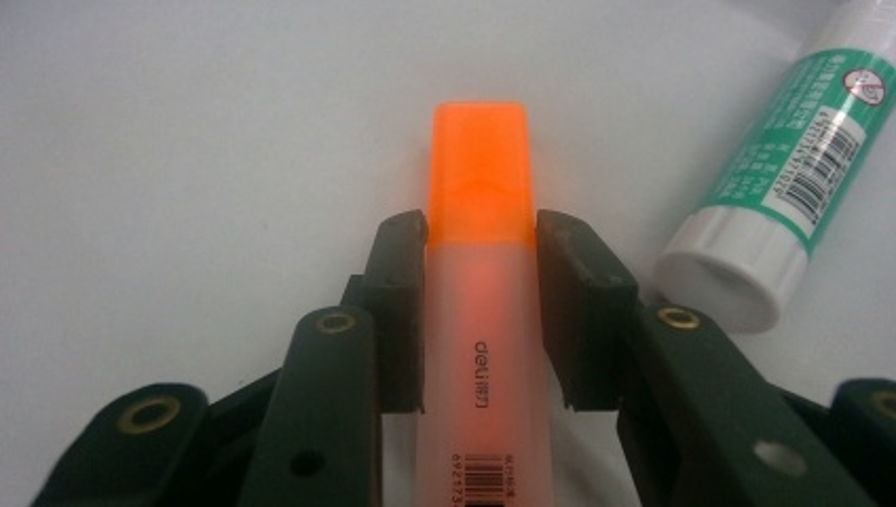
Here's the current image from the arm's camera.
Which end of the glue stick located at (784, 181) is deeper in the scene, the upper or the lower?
Upper
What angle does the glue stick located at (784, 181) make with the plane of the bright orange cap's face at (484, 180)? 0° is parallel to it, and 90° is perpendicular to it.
2°
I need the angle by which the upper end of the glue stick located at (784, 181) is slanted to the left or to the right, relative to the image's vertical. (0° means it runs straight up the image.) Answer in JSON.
{"direction": "right", "degrees": 29}
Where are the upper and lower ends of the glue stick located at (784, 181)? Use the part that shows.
(887, 0) and (708, 321)
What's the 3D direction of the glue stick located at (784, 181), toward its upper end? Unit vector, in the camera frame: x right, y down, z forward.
(0.61, -0.73, 0.31)
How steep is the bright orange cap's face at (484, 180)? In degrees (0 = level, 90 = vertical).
4°
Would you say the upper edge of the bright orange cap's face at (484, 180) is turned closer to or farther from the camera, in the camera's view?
Farther
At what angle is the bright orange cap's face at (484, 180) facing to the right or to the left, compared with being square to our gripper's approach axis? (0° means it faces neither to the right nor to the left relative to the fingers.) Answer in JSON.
{"direction": "left", "degrees": 2}
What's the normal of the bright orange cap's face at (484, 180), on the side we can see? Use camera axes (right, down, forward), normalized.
(-0.02, -0.35, -0.94)
